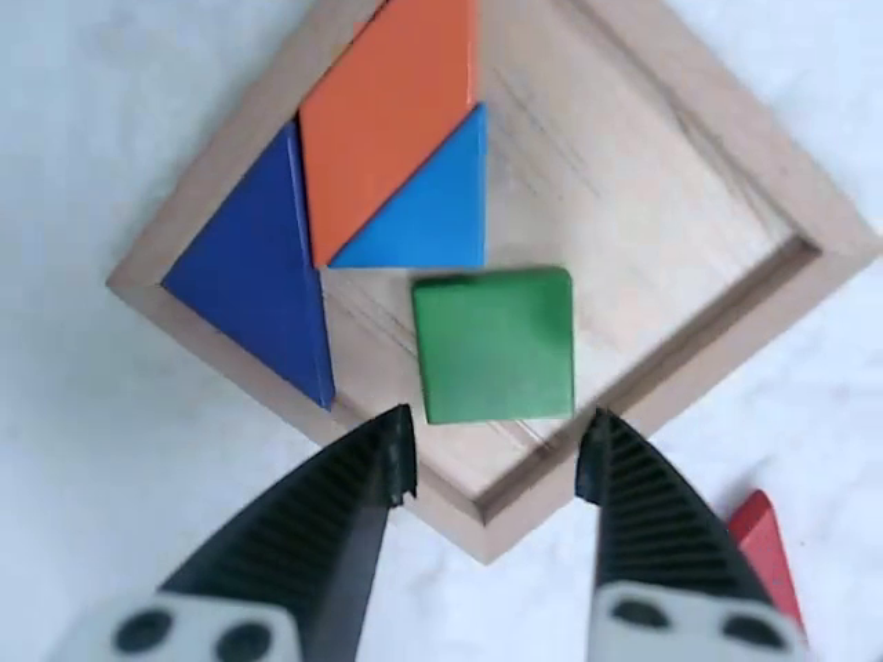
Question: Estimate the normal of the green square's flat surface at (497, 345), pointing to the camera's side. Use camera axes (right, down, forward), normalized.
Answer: x=-0.05, y=0.37, z=-0.93

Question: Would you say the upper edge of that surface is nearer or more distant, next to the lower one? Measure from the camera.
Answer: nearer

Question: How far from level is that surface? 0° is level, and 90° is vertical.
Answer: 1°

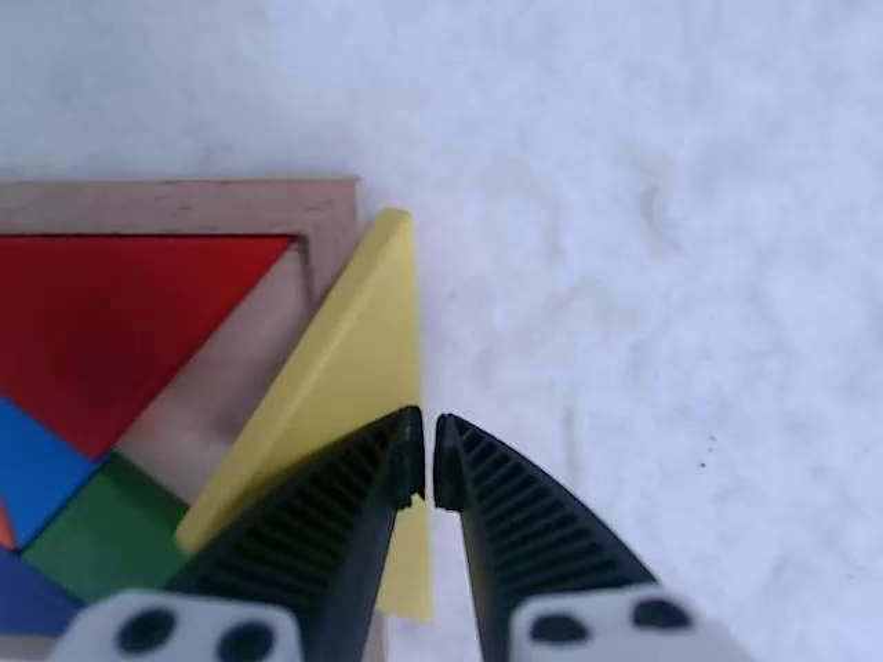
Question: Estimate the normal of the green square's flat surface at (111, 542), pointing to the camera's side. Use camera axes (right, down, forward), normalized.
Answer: x=0.17, y=0.16, z=-0.97

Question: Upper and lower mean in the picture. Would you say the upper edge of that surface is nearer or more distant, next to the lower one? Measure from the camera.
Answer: nearer

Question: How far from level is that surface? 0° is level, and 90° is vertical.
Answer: 20°

